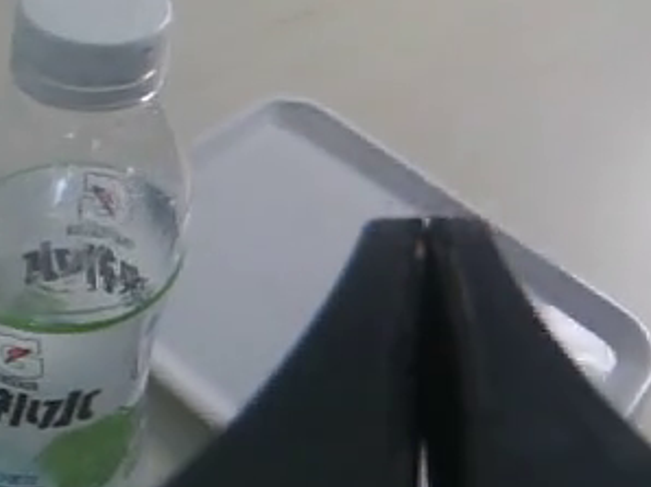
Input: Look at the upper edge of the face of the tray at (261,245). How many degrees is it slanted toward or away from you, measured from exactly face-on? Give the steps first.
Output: Normal (right, down, forward): x=0.18, y=-0.68, z=-0.71
Result: away by 43 deg
